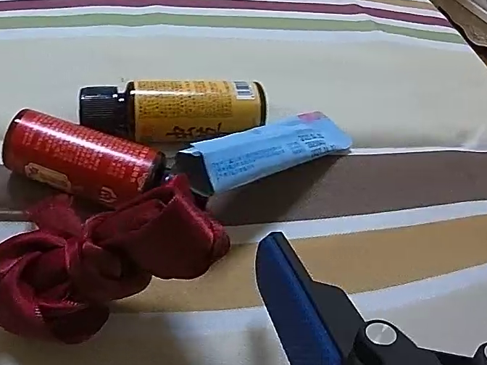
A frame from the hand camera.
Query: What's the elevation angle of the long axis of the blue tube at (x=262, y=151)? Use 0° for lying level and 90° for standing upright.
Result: 18°.
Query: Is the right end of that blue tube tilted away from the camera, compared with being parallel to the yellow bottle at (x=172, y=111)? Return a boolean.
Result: True
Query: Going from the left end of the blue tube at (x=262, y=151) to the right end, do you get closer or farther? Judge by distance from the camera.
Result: Farther.
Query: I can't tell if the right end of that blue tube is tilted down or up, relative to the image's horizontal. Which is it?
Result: Up.
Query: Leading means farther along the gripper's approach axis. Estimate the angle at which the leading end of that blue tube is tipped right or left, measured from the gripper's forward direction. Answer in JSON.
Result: {"direction": "right", "degrees": 54}
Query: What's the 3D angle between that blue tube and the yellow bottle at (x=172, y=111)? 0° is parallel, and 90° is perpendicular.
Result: 38°.
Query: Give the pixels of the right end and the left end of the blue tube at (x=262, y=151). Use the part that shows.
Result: (x=347, y=124) and (x=177, y=177)
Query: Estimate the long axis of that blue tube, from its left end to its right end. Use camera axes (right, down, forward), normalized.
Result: (0.62, -0.22, 0.75)
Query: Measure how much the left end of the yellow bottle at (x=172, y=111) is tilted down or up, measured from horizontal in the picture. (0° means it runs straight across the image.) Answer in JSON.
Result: {"direction": "down", "degrees": 1}
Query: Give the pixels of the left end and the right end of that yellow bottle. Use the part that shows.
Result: (x=79, y=113) and (x=266, y=109)
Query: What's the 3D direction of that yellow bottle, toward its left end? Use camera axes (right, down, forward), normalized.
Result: (-0.97, 0.04, -0.24)
